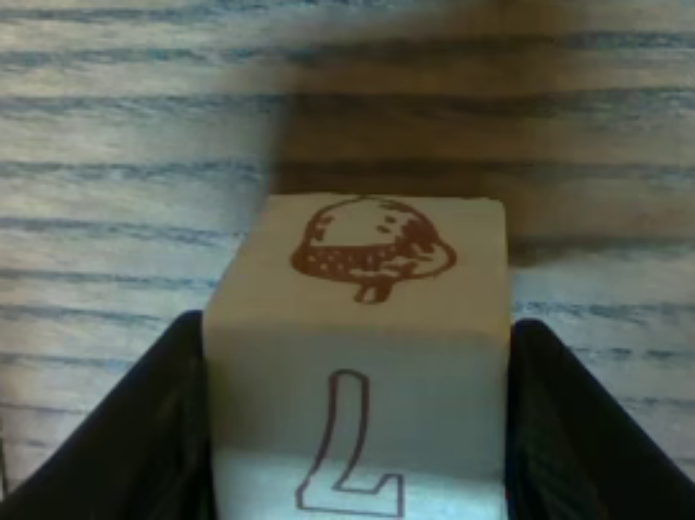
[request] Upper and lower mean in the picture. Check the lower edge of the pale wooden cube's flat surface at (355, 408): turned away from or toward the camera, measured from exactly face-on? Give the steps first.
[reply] Normal (right, down, forward): x=-0.12, y=0.34, z=-0.94
Result: away from the camera
